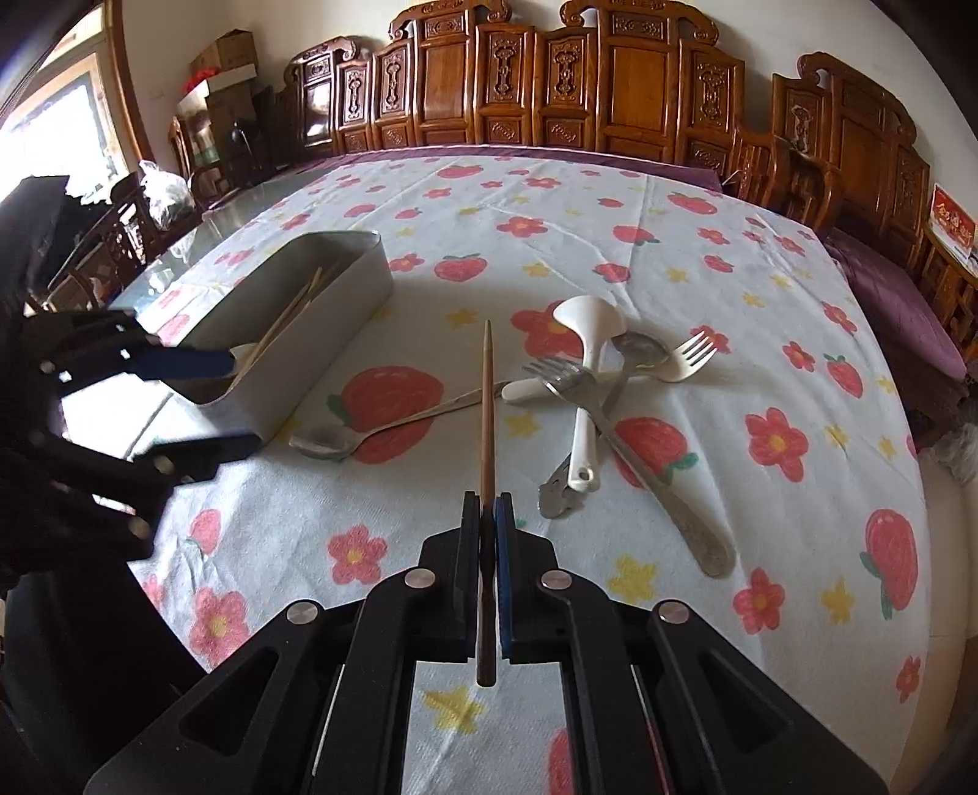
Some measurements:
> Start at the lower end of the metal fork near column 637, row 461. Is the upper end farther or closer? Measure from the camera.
Farther
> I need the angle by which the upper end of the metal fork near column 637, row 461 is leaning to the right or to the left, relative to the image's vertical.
39° left
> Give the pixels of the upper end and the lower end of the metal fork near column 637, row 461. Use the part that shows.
column 542, row 351 and column 725, row 576
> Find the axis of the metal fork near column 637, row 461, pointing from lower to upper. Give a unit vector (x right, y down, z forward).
x=-0.52, y=-0.70, z=0.50
